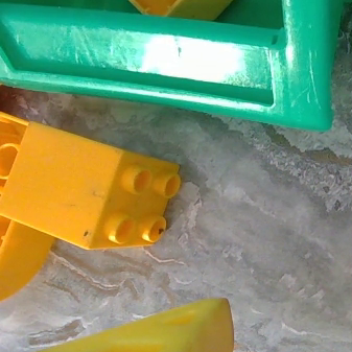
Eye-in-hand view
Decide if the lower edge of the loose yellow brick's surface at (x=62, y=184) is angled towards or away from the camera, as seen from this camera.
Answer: Towards the camera
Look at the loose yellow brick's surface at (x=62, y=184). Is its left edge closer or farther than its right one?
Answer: Farther
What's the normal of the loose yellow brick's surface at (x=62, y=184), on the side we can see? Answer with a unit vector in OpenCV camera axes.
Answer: (-0.51, -0.12, -0.85)
